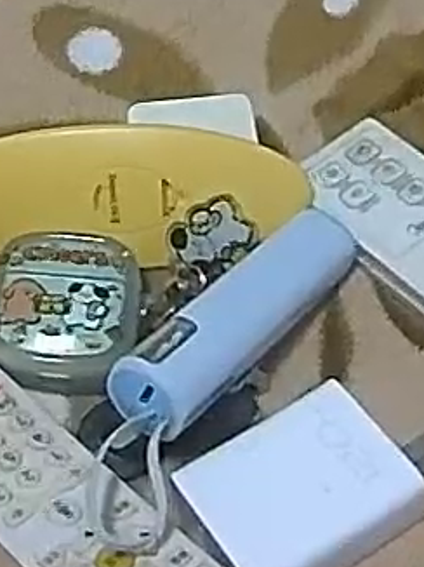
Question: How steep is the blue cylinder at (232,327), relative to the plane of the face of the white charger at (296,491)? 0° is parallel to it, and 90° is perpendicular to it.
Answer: 16 deg.

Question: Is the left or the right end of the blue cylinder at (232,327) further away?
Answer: Right.

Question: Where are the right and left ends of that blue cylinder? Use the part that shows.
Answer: (339,223) and (122,427)

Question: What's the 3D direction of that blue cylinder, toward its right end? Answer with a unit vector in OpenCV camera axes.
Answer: [0.56, -0.50, 0.66]

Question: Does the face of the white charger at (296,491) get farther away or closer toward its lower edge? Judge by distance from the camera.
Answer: Closer.

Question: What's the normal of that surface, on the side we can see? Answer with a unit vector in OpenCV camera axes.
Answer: [-0.08, -0.59, -0.80]

